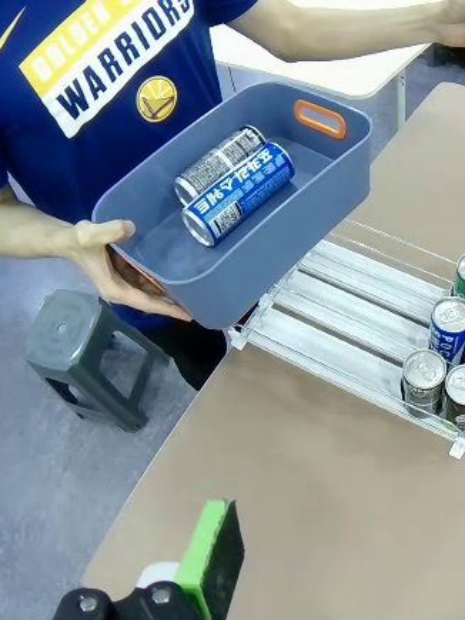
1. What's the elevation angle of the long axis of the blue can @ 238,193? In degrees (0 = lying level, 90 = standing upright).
1 degree
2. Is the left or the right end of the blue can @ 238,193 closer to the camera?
left
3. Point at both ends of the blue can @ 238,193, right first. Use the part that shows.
287,154 and 191,234
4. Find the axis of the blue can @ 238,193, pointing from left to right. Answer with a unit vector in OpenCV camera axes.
x=0.70, y=-0.69, z=0.20
